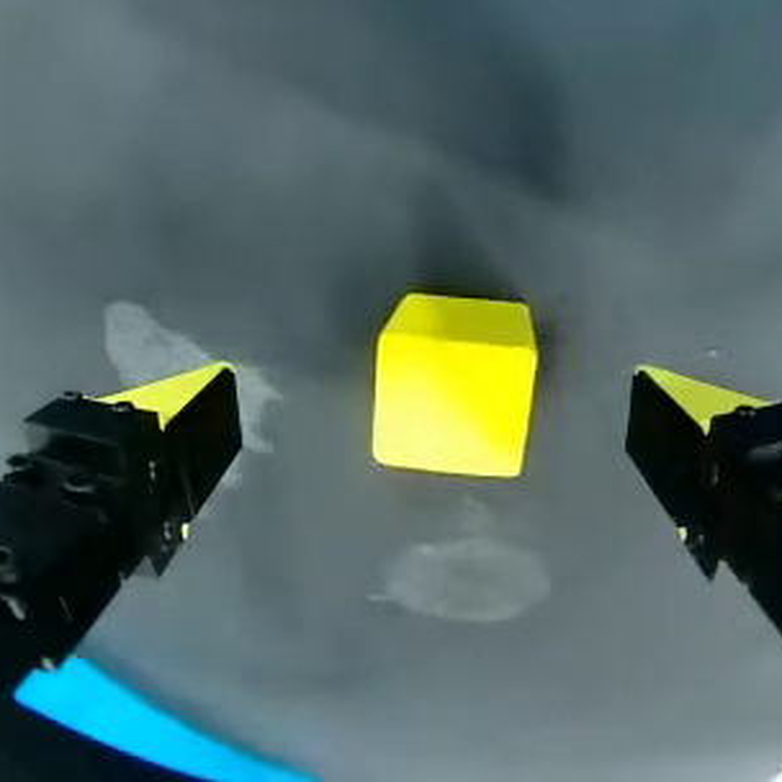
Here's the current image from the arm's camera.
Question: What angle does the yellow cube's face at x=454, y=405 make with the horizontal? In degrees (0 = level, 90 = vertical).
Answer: 1 deg.

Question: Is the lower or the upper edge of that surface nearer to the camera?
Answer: Upper.

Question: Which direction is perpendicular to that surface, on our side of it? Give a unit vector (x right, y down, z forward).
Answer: x=-0.20, y=0.41, z=-0.89

